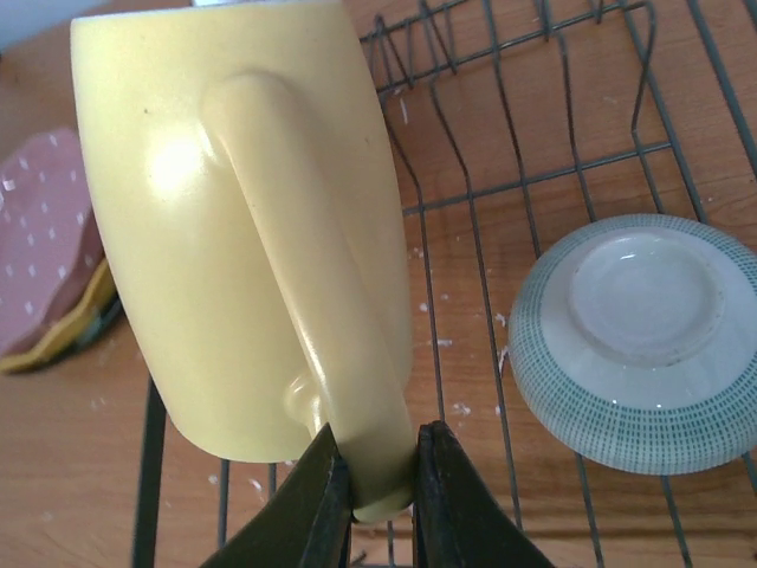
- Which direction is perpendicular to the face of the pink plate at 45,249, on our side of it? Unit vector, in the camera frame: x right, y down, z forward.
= x=-0.45, y=-0.28, z=-0.85
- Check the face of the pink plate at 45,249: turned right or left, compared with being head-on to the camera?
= left
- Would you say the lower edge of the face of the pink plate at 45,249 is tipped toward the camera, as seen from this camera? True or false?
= true
